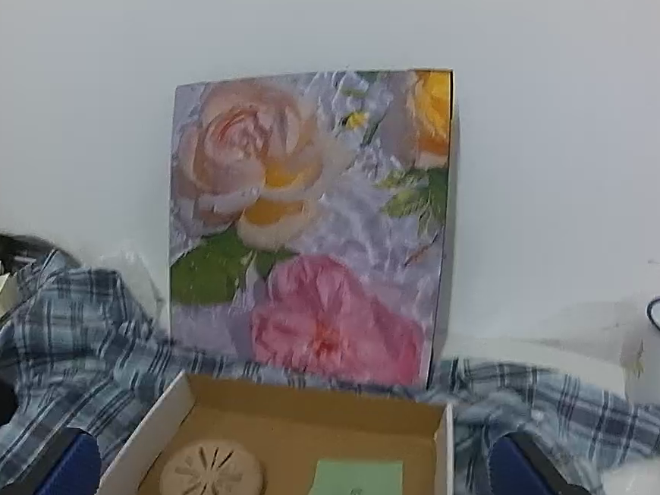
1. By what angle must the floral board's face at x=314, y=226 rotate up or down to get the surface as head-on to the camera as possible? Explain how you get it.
Normal (right, down, forward): [-0.34, 0.09, -0.94]
Result: turn it 3 deg up
